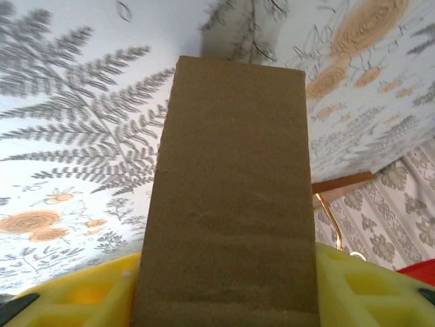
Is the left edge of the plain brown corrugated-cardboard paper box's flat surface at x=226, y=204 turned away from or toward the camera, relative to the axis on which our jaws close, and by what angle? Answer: Toward by 6°.
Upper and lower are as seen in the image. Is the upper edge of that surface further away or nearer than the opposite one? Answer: Further away.
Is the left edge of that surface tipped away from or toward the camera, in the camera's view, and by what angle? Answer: Toward by 6°.
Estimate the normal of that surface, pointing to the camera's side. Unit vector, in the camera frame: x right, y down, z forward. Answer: x=0.07, y=-0.35, z=-0.94
